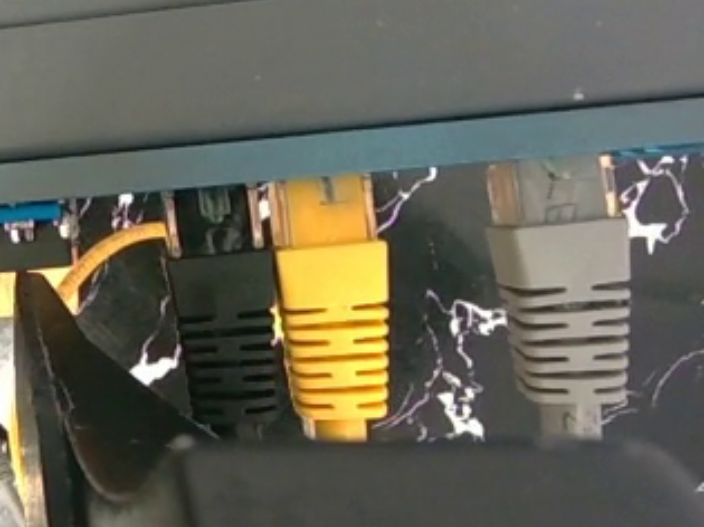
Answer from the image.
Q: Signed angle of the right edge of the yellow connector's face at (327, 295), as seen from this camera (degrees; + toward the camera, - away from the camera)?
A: -13
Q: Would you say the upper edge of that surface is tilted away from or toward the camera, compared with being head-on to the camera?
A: toward the camera
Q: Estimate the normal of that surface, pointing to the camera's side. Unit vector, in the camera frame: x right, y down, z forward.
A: [0.25, 0.12, -0.96]
